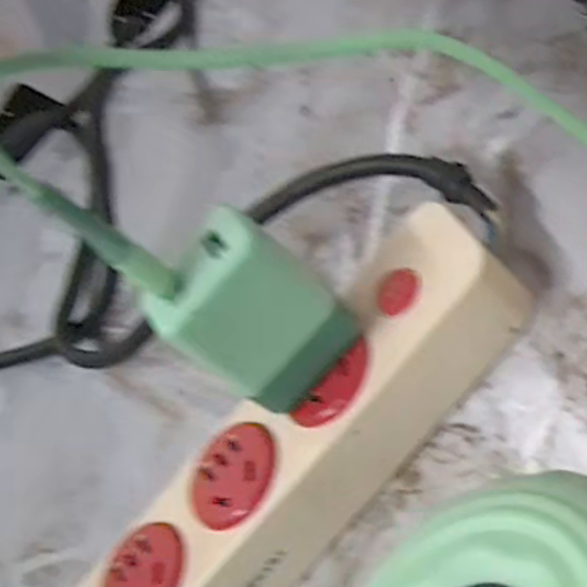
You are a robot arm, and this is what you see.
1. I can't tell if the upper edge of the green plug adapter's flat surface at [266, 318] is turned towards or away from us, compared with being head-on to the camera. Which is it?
Towards.
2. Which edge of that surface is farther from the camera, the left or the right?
Right.
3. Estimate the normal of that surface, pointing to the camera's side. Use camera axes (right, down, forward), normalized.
(0.31, 0.43, -0.85)
